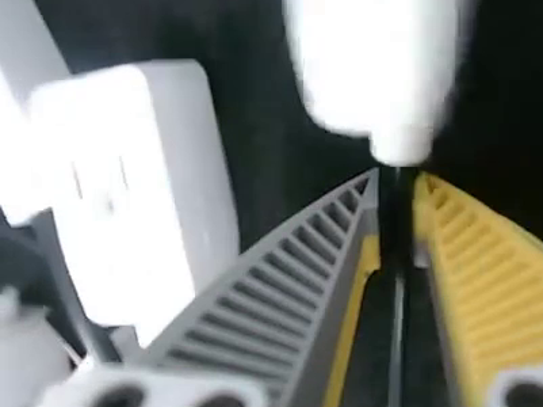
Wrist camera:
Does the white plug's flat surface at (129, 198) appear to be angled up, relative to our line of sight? no
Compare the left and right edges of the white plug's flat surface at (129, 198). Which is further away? left
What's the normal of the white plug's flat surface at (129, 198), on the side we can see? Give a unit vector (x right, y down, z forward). x=-0.49, y=0.34, z=-0.80
